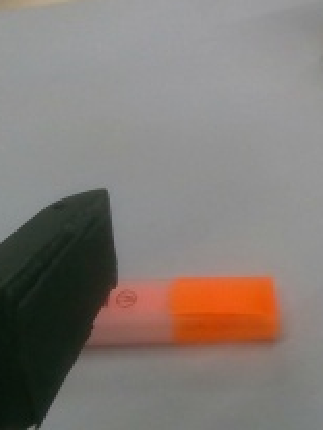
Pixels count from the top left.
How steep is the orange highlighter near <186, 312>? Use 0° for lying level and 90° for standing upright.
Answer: 1°
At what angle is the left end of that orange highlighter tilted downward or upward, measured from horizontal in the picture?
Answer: 5° down
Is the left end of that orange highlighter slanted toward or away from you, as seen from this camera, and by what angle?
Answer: 3° away
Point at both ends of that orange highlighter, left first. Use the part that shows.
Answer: <88, 319> and <277, 304>
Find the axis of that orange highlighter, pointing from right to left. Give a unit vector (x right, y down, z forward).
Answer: (-0.99, 0.05, 0.09)
